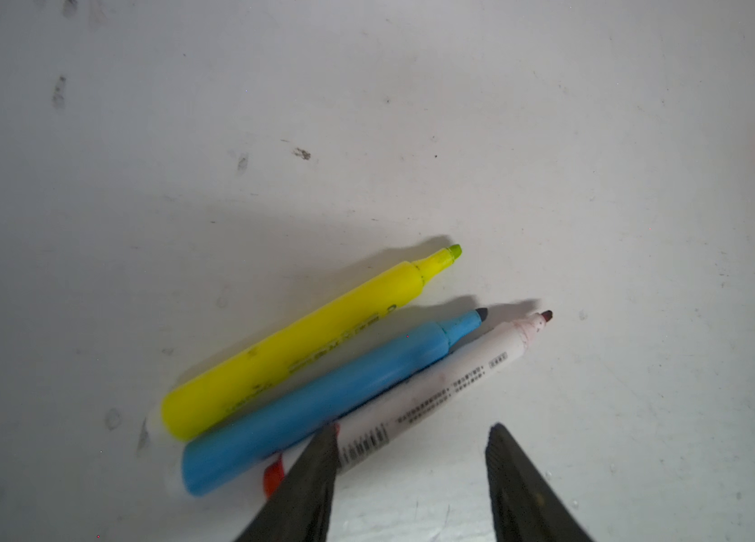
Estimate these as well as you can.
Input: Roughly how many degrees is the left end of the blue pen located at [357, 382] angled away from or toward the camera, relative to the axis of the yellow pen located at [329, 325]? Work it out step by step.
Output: Ends: left [180, 479]; right [487, 311]
Axis, right to left (right, down, forward): x=-0.90, y=0.36, z=-0.25
Other ends: left [145, 435]; right [460, 247]
Other axis, right to left: x=-0.86, y=0.45, z=-0.25
Result: 2 deg toward the camera.
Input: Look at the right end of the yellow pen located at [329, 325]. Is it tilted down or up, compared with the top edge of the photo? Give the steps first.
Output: Ends: right [460, 247]; left [145, 435]
Result: Up.
